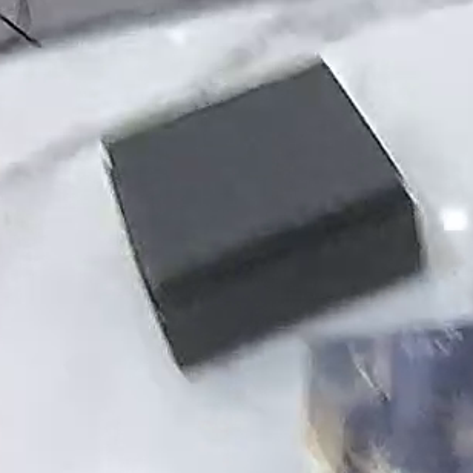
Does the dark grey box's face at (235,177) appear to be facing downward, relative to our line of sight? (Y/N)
N
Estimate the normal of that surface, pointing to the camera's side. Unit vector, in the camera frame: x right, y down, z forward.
x=-0.24, y=-0.74, z=-0.63
